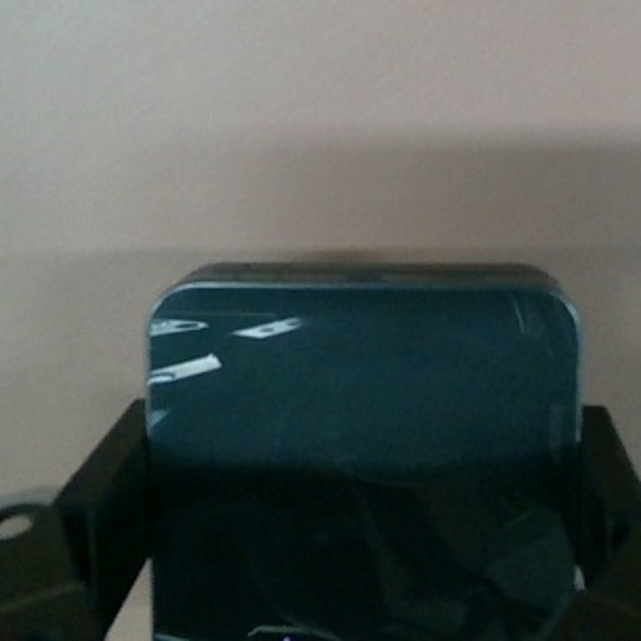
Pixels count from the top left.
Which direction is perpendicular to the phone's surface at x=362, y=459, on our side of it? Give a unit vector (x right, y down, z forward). (-0.13, 0.28, -0.95)
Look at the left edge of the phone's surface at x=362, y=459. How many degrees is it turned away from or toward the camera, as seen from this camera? Away from the camera by 5 deg
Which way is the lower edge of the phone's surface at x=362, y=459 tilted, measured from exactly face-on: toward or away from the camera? Away from the camera
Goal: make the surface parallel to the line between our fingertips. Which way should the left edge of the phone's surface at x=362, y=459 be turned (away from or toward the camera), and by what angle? 0 deg
